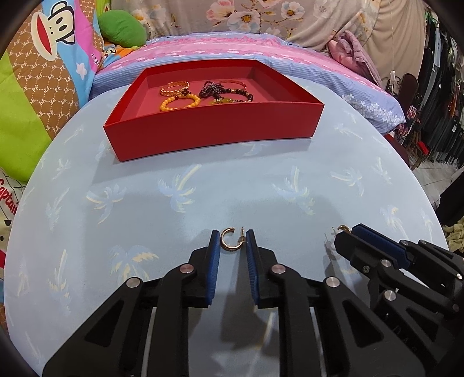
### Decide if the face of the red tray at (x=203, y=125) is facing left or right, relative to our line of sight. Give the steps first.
Normal (right, down, forward): [0.23, 0.80, -0.55]
Result: right

